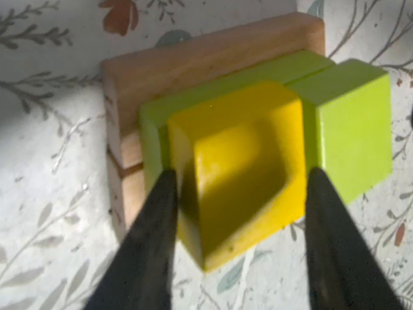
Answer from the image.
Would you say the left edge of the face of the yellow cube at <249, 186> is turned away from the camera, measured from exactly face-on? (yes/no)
No.
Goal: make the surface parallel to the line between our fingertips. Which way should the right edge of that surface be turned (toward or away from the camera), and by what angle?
Turn it toward the camera by 33°.
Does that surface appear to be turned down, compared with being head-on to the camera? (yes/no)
Yes.
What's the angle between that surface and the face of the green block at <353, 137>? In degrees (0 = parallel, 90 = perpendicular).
2°.
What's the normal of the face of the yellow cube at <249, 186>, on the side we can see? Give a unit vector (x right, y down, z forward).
x=0.49, y=0.38, z=-0.79
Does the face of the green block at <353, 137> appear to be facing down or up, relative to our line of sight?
Down.
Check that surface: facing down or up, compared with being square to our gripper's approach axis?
Up.
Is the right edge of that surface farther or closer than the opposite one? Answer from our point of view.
Farther.
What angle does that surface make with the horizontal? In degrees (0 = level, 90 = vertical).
2°.
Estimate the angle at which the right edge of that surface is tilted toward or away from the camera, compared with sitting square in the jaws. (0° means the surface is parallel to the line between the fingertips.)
Away by 34°.
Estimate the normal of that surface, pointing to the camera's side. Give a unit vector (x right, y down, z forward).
x=0.51, y=0.38, z=-0.77
